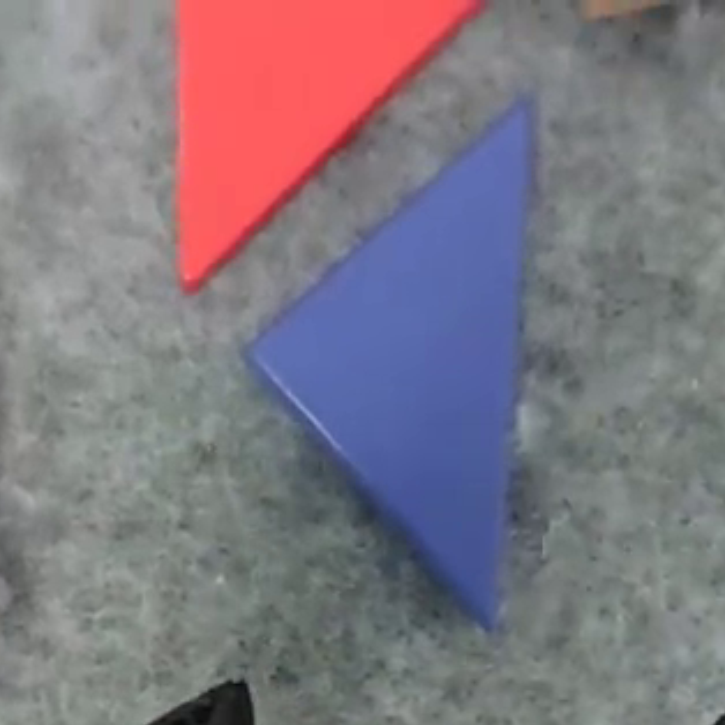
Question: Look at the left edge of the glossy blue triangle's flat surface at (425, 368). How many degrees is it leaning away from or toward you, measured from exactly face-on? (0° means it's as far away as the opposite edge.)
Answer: 11° toward

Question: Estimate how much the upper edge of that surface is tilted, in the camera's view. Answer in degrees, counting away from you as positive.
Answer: 5

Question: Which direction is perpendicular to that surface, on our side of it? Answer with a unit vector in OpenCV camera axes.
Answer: (0.13, -0.10, -0.99)

